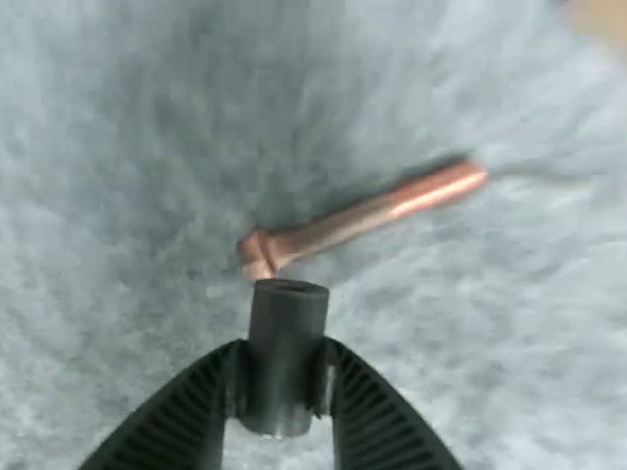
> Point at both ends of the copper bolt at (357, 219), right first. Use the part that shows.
(485, 168) and (239, 266)
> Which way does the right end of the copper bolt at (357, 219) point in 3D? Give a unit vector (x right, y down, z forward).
x=0.93, y=-0.37, z=0.07
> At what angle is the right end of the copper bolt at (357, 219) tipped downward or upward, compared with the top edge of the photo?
22° up.
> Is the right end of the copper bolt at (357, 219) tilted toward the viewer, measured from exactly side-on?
No.
